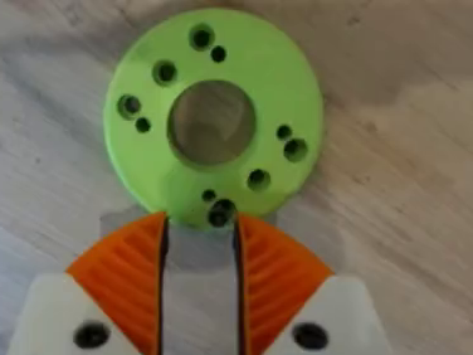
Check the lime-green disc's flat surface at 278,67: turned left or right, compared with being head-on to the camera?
right
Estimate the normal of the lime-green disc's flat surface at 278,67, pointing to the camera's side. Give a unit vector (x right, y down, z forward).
x=0.11, y=0.23, z=-0.97
